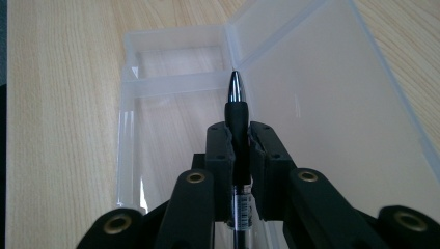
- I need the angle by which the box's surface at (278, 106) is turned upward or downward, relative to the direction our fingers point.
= upward by 41 degrees
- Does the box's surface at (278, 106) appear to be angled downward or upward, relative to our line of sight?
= upward
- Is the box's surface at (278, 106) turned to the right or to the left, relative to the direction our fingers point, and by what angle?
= to the right by 1 degree
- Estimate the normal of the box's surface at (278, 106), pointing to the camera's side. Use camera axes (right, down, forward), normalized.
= (0.03, -0.41, -0.91)
